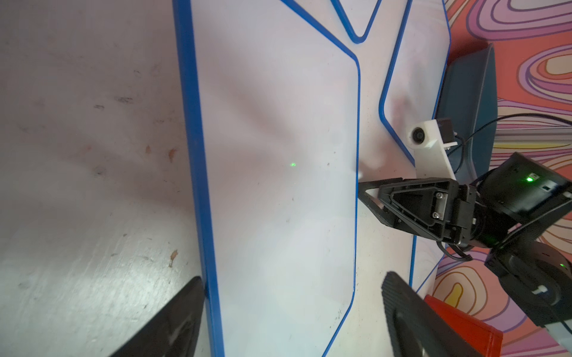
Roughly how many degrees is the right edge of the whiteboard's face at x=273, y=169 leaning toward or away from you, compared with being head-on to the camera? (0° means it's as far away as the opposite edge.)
36° away.

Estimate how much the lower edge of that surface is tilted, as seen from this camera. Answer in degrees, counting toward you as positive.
-7

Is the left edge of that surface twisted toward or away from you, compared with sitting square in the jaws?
Toward.

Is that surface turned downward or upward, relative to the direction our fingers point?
Up.

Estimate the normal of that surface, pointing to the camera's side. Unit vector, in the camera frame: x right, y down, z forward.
x=0.63, y=0.13, z=-0.77

